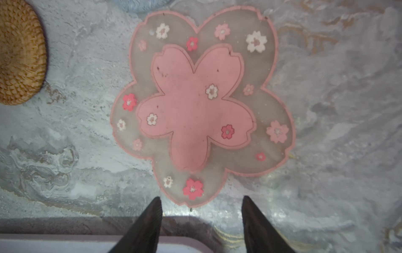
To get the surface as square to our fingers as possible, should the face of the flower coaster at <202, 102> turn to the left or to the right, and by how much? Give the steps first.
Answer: Normal (right, down, forward): [-0.19, 0.09, -0.98]
Fingers: [0.00, -0.46, 0.89]
Result: turn it right by 12°
